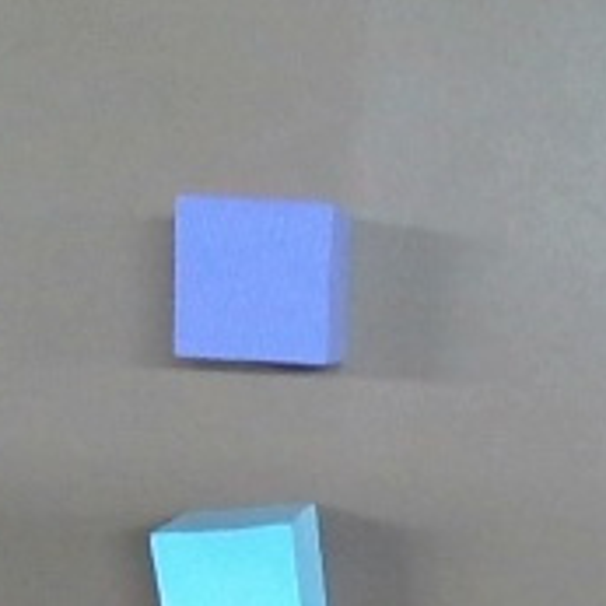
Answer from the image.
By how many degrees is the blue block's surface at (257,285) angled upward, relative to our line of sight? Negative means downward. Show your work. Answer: Normal (right, down, forward): (-0.15, -0.01, -0.99)
Result: 1
